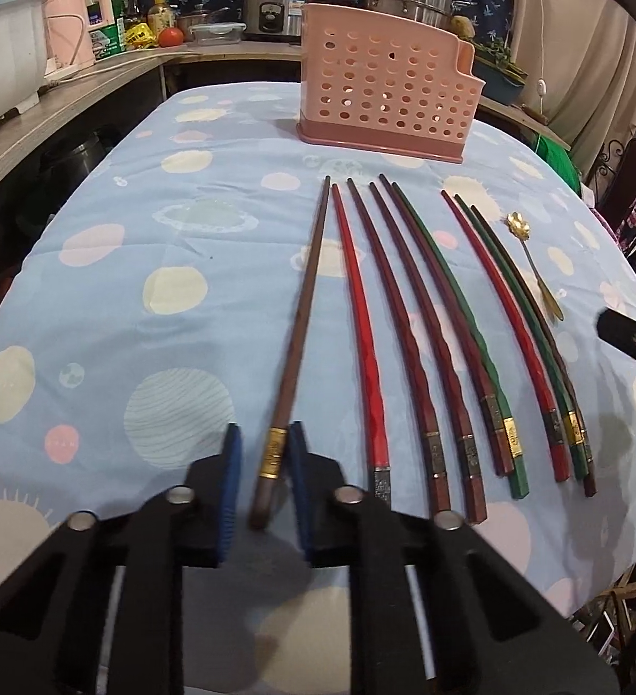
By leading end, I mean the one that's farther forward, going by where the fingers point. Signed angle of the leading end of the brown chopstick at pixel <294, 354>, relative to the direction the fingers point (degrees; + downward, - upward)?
-43
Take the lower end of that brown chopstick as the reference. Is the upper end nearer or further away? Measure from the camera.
further away
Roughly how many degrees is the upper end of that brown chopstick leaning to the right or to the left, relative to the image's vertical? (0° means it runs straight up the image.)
right by 11 degrees
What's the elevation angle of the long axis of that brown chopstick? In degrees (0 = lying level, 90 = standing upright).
0 degrees
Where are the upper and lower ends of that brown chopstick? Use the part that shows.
<327, 176> and <255, 531>
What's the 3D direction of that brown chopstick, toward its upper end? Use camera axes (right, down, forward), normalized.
x=0.13, y=-0.83, z=0.54
